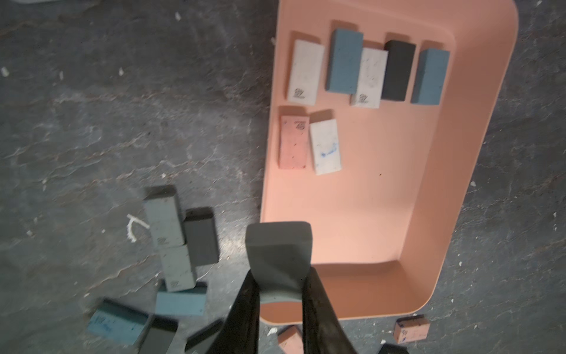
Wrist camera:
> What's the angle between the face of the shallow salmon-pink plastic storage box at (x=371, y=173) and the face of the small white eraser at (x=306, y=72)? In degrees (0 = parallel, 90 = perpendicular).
2 degrees
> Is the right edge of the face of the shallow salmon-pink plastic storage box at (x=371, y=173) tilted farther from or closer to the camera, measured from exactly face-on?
Farther
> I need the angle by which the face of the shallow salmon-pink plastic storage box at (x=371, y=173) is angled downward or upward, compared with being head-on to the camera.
22 degrees down
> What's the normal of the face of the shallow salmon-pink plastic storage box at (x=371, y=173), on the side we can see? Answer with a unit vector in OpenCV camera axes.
(0.19, 0.32, -0.93)
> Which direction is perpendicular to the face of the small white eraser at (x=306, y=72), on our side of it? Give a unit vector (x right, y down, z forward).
(0.22, 0.32, -0.92)
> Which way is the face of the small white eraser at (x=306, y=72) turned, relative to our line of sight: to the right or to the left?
Right
